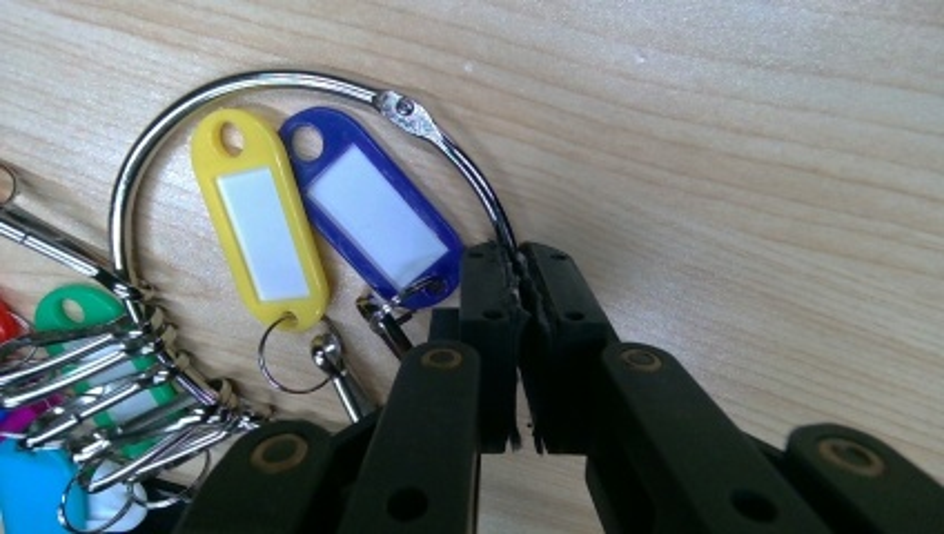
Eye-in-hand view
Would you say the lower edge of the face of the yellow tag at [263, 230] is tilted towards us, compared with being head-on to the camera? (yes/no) no
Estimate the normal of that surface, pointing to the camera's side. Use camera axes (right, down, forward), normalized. x=-0.01, y=0.34, z=-0.94
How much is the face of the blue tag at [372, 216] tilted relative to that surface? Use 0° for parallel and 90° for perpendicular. 1°
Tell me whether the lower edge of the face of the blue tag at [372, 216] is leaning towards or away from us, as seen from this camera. away
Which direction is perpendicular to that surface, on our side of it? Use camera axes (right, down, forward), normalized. x=-0.02, y=0.36, z=-0.93
